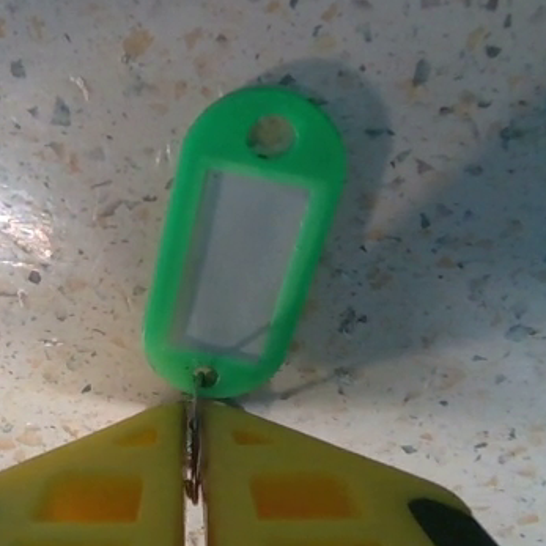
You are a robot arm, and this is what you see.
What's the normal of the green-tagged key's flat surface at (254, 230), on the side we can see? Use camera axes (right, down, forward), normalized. [0.08, 0.52, -0.85]
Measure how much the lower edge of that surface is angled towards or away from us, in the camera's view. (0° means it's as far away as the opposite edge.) 27° away
